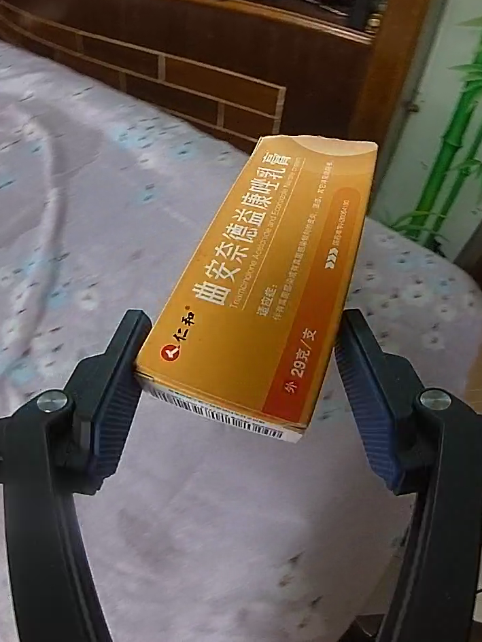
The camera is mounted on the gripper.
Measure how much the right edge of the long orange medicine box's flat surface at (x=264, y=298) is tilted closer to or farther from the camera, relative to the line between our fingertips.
1° closer
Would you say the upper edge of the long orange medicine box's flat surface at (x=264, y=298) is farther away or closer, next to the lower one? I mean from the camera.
Farther away
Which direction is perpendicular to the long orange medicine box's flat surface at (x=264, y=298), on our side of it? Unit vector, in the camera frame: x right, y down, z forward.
[-0.02, -0.47, -0.88]
